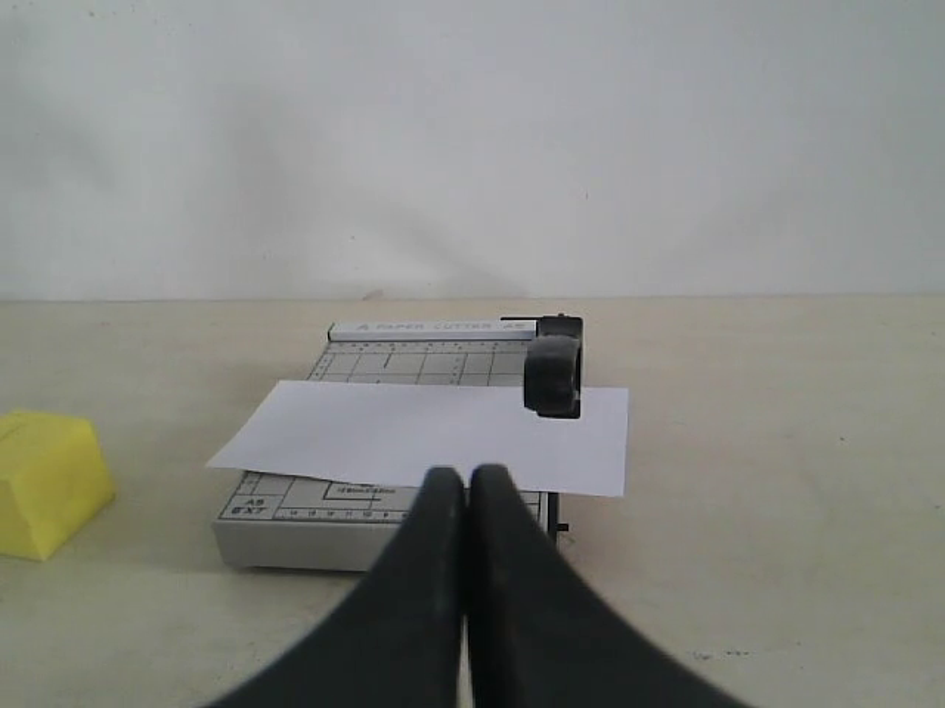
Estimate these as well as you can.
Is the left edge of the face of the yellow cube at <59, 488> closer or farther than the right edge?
Closer
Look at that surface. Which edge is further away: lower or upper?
Lower
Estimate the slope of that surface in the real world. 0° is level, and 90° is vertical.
89°
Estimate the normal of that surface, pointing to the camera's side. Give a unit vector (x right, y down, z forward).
x=0.95, y=0.09, z=-0.29
